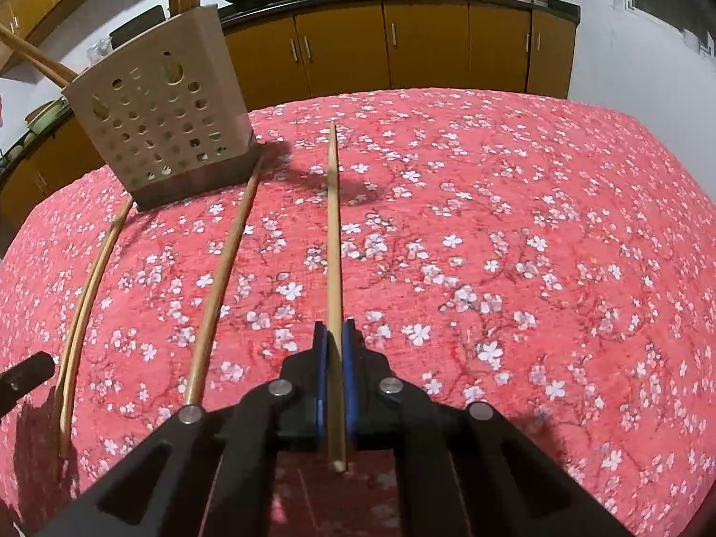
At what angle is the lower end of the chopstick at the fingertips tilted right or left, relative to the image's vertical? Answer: 1° right
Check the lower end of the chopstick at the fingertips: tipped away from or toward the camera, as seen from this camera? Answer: toward
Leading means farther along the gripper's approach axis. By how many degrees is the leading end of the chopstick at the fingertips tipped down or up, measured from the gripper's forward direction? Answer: 35° up
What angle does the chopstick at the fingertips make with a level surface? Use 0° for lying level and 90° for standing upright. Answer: 2°
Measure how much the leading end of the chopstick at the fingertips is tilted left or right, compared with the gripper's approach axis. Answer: 1° left
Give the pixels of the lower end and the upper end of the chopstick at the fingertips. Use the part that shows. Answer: (337, 472) and (332, 122)
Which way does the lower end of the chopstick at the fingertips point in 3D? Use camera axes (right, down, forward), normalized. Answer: x=0.06, y=0.79, z=-0.62
